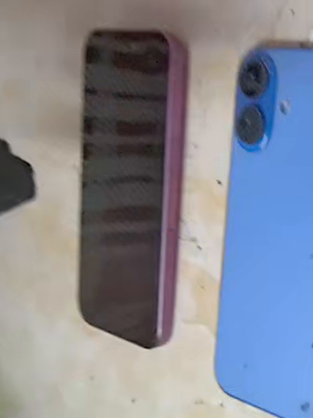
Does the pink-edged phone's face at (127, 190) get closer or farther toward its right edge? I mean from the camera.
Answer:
Closer
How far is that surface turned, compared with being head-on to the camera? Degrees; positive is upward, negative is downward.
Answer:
-1
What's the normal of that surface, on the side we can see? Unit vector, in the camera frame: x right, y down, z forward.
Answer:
[-0.79, 0.03, -0.62]
